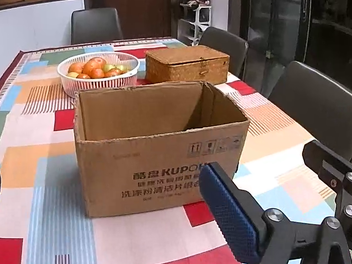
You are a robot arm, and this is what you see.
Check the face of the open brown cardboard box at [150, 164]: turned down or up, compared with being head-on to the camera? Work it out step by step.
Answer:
Normal (right, down, forward): (0.31, 0.57, -0.76)
Result: Down.
